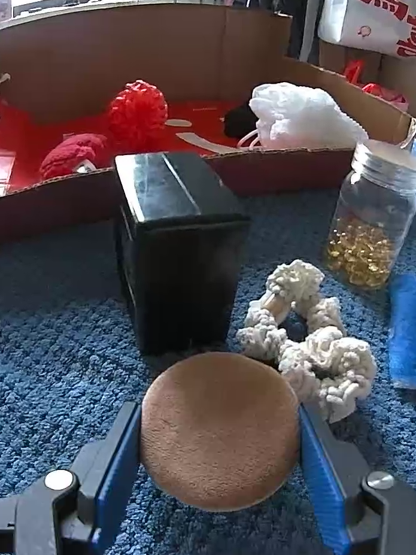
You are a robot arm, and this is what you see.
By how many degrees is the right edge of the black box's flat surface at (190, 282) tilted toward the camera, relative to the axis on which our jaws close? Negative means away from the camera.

-18

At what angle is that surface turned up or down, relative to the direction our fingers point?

32 degrees down.

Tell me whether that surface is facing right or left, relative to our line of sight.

Right.

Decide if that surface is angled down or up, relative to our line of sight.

Down.

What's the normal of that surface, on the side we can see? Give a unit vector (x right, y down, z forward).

(0.29, 0.62, -0.73)

